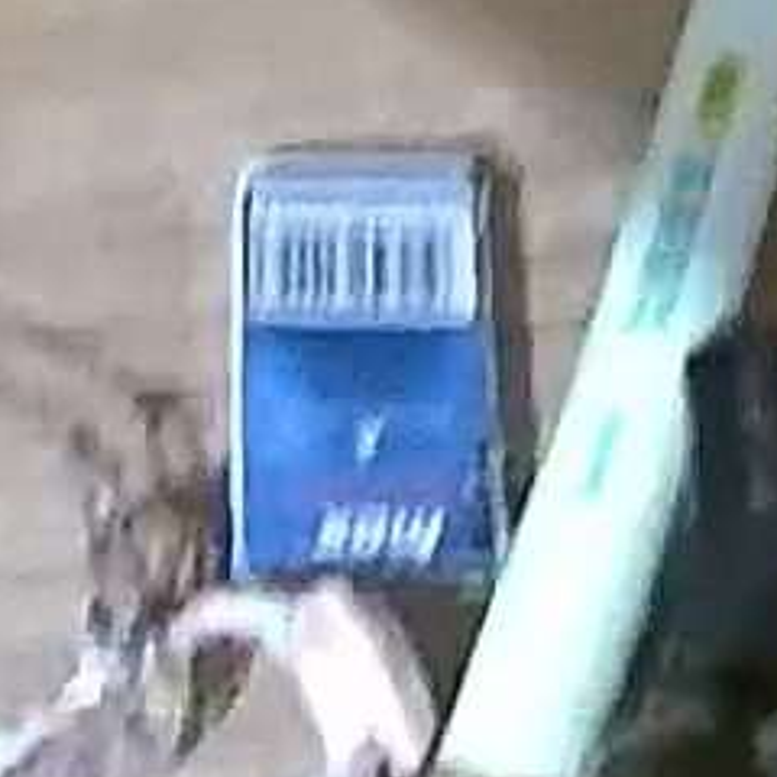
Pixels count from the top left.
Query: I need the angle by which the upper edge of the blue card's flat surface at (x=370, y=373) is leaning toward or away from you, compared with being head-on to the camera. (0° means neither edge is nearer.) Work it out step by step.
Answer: Normal (right, down, forward): (0.06, -0.24, -0.97)
Result: 14 degrees away
